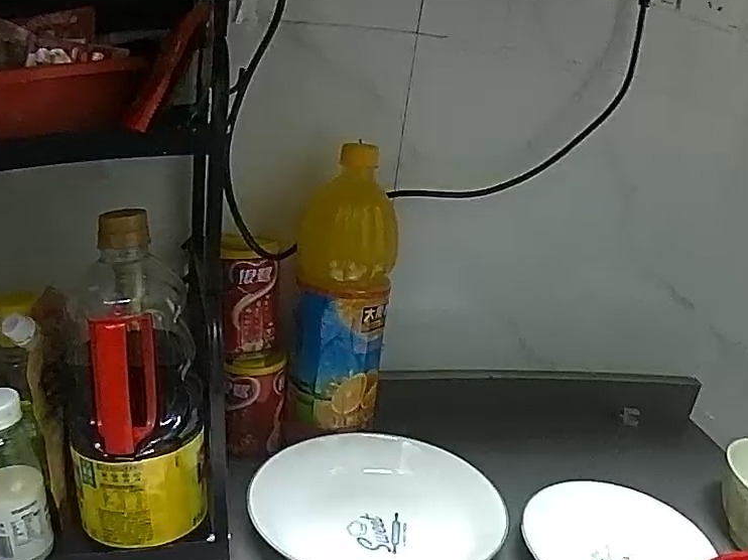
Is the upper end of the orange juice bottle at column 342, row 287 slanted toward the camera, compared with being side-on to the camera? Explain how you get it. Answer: Ends: upper column 356, row 141; lower column 331, row 434
Axis, lower to upper (right, down, forward): x=0.09, y=-0.98, z=-0.19
Result: Yes
